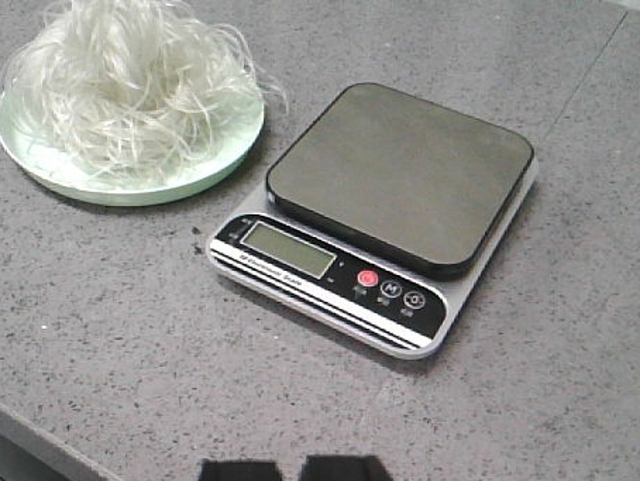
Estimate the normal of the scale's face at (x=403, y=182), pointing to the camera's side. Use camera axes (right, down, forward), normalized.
(0.09, -0.70, -0.70)
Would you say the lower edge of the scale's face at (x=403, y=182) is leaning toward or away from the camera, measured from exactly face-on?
toward the camera
